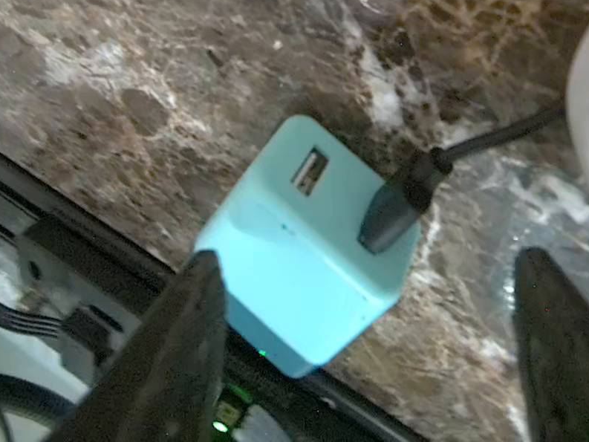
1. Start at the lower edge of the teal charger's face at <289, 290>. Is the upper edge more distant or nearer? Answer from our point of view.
Nearer.
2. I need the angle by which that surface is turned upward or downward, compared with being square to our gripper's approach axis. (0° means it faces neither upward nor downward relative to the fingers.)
11° upward.
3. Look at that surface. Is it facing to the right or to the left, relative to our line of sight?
To the left.
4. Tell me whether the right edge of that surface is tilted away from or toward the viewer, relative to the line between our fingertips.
Toward the viewer.
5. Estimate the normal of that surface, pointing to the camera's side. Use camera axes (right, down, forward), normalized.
x=-0.40, y=0.58, z=-0.71
